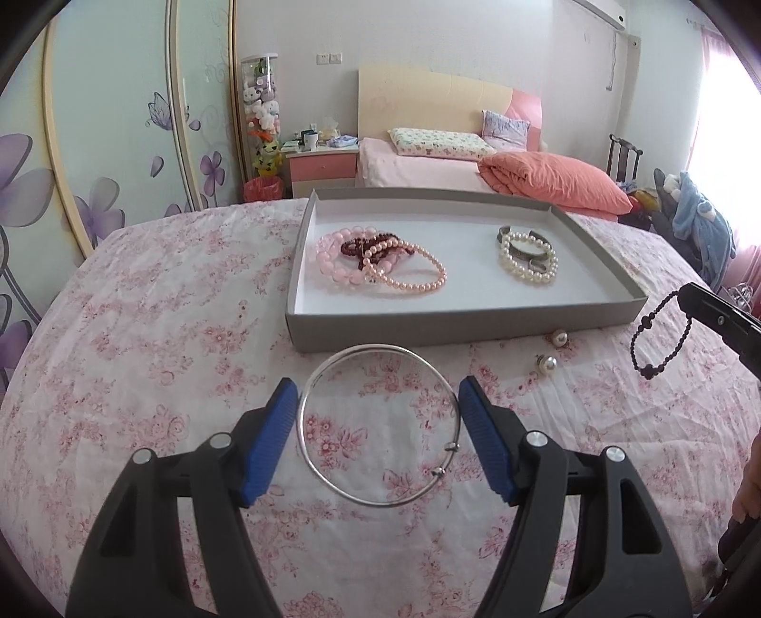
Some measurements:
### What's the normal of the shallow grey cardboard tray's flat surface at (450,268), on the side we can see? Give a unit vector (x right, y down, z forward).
x=0.05, y=-0.70, z=-0.71

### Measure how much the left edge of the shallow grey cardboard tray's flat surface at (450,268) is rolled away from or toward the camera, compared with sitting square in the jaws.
2 degrees toward

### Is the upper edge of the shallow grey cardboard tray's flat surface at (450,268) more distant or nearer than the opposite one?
more distant

